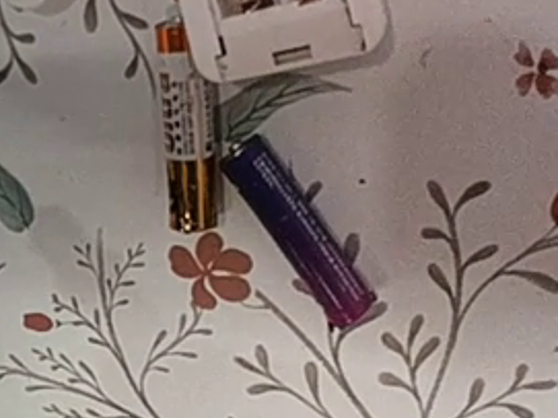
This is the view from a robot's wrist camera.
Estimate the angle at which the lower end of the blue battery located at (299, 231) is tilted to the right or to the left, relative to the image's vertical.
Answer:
to the right by 36°
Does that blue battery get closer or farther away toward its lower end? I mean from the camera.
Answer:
farther away
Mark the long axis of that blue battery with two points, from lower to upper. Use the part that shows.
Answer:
(360, 319) and (235, 146)
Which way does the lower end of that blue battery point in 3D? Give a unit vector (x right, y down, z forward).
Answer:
[0.61, 0.78, 0.16]
